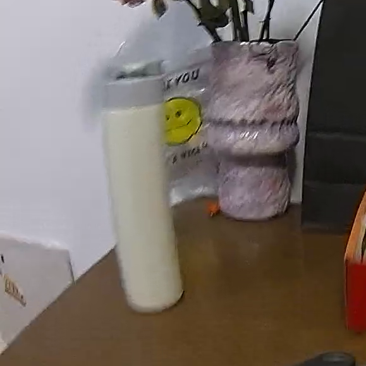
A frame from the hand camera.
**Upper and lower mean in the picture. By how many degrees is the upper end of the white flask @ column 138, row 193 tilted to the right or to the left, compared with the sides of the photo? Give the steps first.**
Ends: upper column 131, row 74; lower column 159, row 311
Result: left by 7°

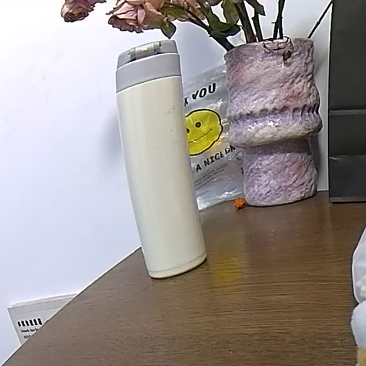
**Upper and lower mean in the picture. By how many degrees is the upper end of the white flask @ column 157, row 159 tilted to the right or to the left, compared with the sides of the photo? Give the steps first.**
Ends: upper column 148, row 43; lower column 180, row 274
Result: left by 8°

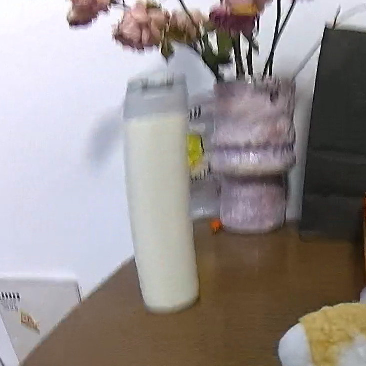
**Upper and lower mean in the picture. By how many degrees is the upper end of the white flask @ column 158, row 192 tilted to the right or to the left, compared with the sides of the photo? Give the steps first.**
Ends: upper column 158, row 73; lower column 172, row 312
Result: left by 3°

